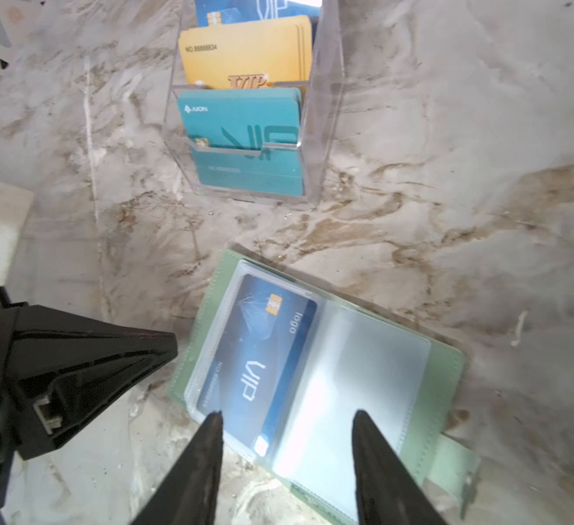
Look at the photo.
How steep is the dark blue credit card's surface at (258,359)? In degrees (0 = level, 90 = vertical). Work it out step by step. Normal (right, down, forward): [-0.34, -0.20, -0.92]
Up: [-0.34, -0.21, -0.92]
Result: 1 deg.
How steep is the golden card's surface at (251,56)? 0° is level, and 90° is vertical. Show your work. Normal (right, down, forward): [-0.41, 0.49, -0.77]
Up: [-0.34, -0.21, -0.92]
Result: 43 deg.
